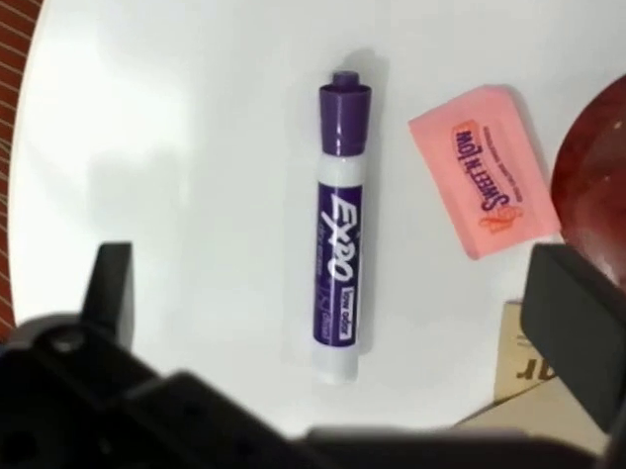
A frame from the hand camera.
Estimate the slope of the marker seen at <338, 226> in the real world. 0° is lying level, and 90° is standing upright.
1 deg
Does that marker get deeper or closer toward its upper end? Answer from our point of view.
closer
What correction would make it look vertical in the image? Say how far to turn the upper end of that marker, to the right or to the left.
turn it to the left by 3 deg
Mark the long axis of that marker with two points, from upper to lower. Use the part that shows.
<345, 71> and <331, 383>
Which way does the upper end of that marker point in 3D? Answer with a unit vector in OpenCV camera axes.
x=0.03, y=-0.91, z=-0.41
